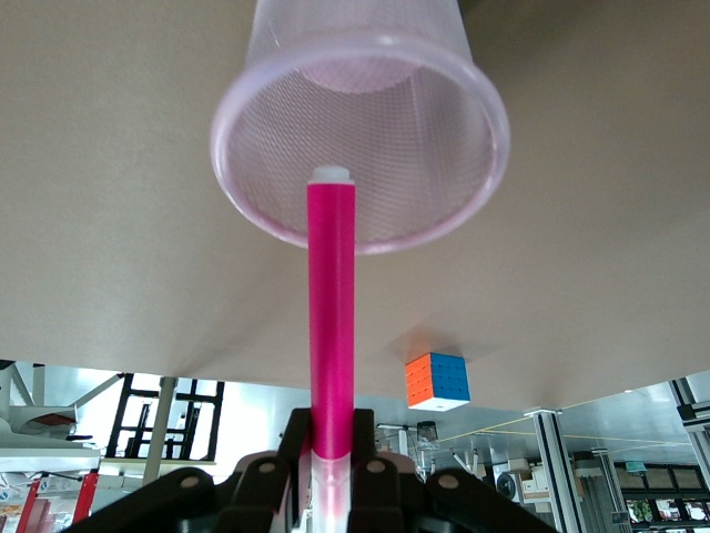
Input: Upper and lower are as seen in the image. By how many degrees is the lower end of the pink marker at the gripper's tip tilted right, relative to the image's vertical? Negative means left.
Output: 0
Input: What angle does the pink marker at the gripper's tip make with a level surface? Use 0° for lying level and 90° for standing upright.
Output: 45 degrees.
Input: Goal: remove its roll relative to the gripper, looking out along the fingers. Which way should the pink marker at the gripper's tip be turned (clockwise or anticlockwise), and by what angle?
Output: Turn it 2 degrees anticlockwise.
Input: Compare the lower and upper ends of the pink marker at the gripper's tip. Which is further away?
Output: Lower.
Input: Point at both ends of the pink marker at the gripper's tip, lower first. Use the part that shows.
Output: column 331, row 532 and column 332, row 166
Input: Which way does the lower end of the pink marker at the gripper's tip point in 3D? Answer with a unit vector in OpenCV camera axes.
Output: x=-0.02, y=0.97, z=0.25
